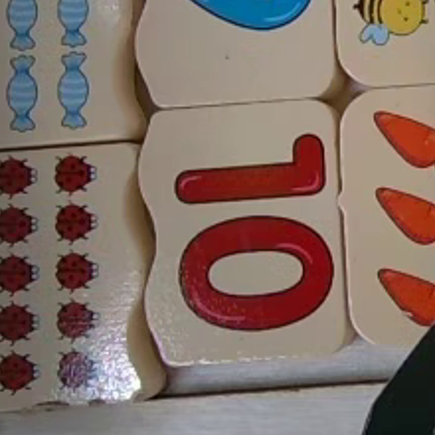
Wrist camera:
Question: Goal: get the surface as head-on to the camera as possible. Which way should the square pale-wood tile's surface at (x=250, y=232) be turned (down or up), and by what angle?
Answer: turn it 2 degrees up

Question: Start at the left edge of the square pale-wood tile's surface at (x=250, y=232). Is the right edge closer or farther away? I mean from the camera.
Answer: closer

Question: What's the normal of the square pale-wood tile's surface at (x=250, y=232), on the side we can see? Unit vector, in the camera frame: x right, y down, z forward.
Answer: (-0.46, 0.02, -0.89)

